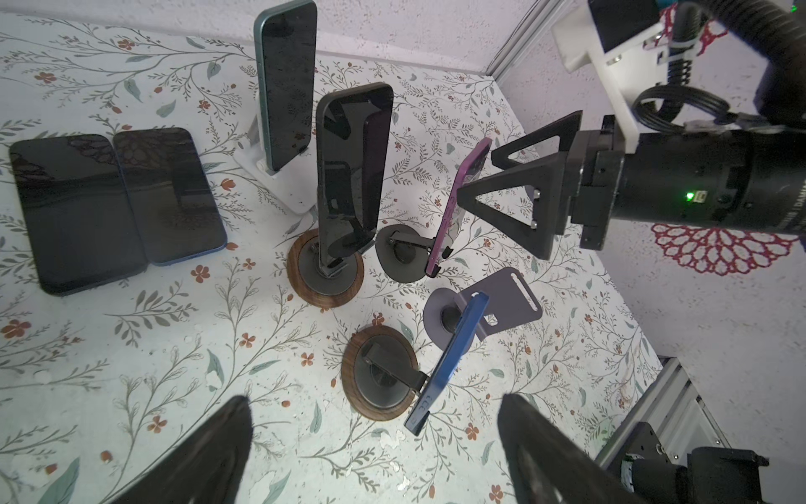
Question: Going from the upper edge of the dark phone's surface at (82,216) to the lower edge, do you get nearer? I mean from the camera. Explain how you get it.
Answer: Normal (right, down, forward): x=0.47, y=-0.37, z=-0.80
Result: yes

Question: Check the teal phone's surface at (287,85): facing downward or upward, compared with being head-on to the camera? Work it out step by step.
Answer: Normal (right, down, forward): x=0.84, y=0.54, z=-0.02
Result: downward

